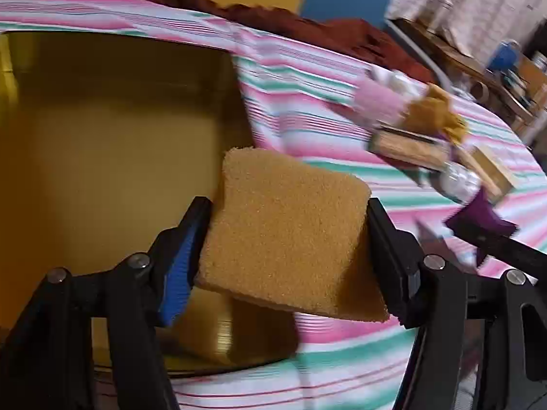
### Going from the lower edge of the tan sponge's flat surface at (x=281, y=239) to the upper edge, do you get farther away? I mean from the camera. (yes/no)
yes

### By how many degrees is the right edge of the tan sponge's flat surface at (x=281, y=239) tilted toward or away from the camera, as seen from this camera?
6° away

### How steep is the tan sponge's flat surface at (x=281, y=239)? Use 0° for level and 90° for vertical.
19°

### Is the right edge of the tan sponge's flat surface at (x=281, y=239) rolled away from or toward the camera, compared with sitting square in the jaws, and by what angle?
6° away

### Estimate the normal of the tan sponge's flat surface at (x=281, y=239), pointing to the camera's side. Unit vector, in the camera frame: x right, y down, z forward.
[0.08, -0.39, -0.92]

